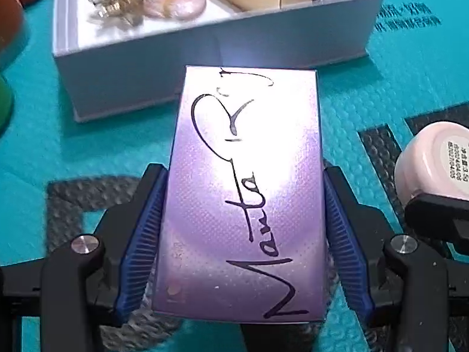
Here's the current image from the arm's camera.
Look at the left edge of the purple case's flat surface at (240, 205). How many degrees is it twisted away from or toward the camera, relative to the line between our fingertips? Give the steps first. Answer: Normal (right, down, forward): [0.02, -0.34, -0.94]
Line between the fingertips: [1.00, 0.00, 0.00]
Result: Toward the camera by 1 degree.
